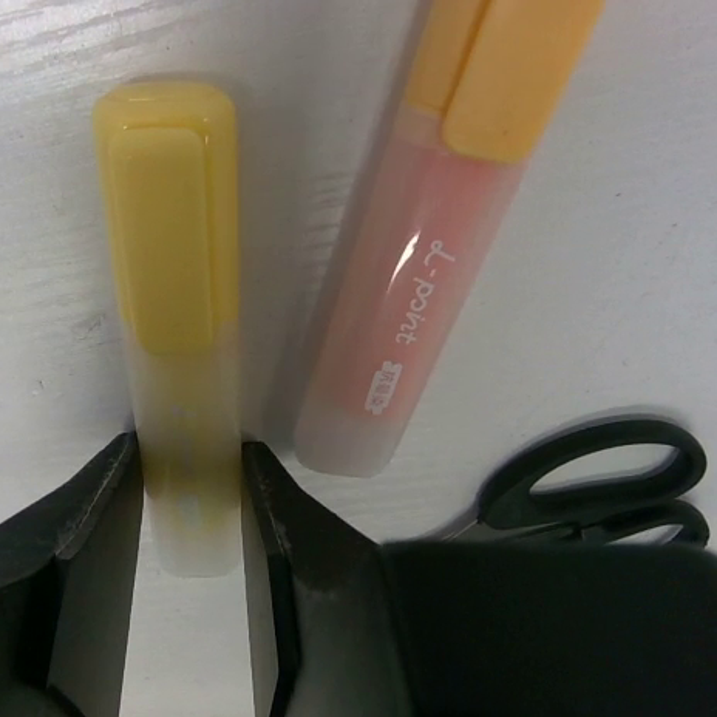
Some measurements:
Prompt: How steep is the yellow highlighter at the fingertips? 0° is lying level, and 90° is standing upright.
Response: 4°.

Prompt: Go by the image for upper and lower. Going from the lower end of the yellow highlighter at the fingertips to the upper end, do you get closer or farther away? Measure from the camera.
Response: Closer.

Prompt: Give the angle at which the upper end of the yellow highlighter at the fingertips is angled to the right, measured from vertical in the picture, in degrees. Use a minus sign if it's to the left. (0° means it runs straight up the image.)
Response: -5

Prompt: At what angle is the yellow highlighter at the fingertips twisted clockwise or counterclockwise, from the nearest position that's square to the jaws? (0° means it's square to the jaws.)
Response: Counterclockwise by 3°.

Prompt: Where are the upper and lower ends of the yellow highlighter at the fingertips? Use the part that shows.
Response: (157, 82) and (205, 575)

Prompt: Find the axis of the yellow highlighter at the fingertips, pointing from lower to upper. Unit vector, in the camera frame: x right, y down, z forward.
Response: x=0.10, y=-0.79, z=-0.60

